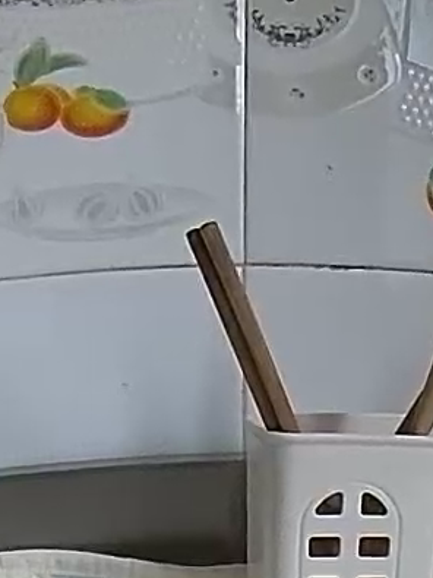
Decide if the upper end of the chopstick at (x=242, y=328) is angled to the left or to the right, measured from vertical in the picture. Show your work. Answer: Ends: upper (x=199, y=224); lower (x=284, y=434)
Result: left
